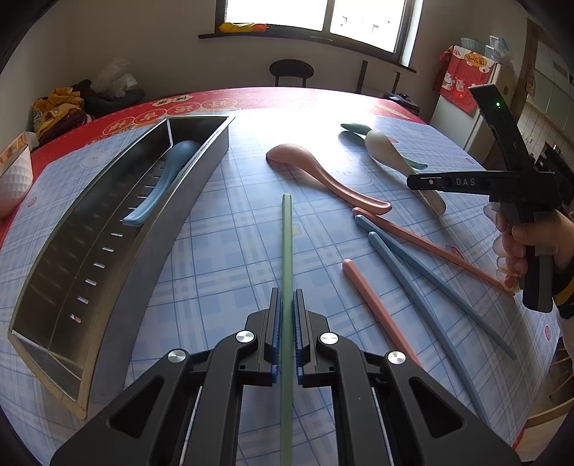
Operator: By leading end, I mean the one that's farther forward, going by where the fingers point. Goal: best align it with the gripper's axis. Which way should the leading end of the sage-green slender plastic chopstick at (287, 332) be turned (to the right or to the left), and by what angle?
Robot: Turn it 1 degree to the left
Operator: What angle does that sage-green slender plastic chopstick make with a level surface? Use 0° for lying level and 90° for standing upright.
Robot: 1 degree
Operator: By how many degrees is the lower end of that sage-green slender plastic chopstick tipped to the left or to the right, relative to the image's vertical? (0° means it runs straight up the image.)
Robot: 0 degrees
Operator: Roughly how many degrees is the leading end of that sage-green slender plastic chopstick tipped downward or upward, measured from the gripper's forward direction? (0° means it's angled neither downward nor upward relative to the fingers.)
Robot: 36 degrees upward
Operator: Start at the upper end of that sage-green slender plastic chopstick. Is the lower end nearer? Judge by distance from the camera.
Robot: Yes
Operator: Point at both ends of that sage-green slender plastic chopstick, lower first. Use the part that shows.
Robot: (286, 465) and (287, 194)
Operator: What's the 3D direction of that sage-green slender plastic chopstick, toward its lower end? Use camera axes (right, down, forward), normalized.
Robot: [0.00, 0.77, -0.64]
